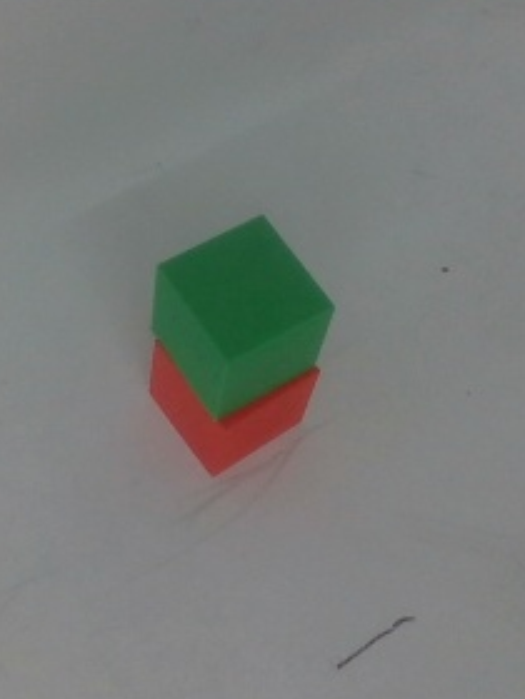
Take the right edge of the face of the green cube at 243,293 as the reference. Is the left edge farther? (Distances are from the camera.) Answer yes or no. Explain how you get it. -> Normal (right, down, forward): [0.14, -0.44, -0.89]
Result: No.
